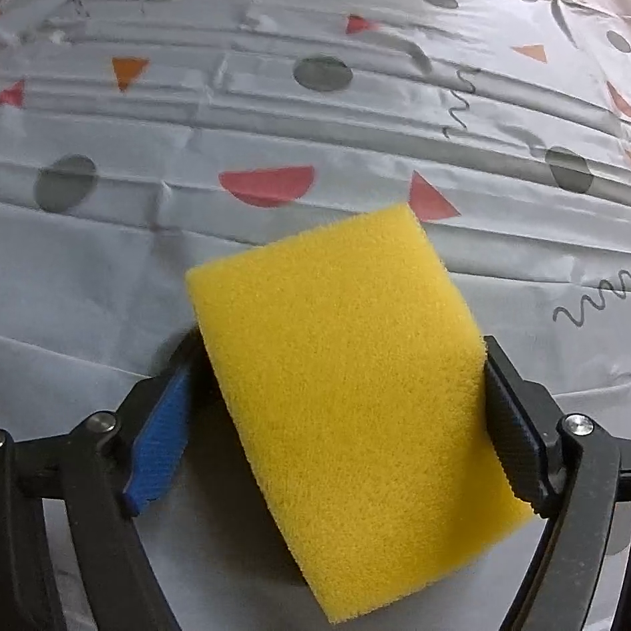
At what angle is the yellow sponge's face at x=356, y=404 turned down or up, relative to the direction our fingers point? 44 deg up.
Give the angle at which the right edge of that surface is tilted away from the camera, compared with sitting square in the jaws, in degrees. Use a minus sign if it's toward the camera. 5
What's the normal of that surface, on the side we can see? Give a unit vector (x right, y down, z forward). (0.03, -0.28, -0.96)
